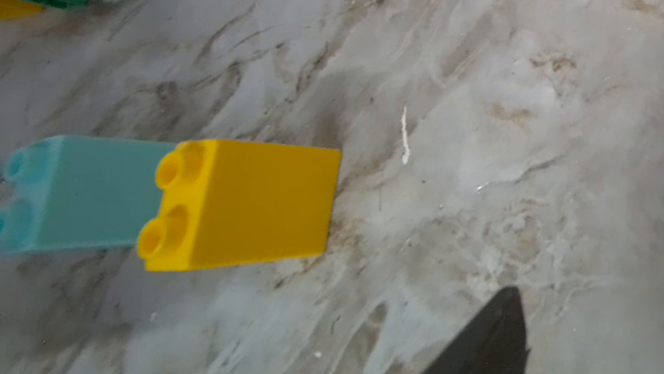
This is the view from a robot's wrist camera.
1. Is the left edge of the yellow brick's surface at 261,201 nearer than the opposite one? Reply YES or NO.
YES
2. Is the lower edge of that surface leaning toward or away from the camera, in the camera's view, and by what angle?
5° away from the camera.
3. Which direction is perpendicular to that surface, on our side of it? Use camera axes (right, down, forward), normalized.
[0.64, 0.06, -0.77]
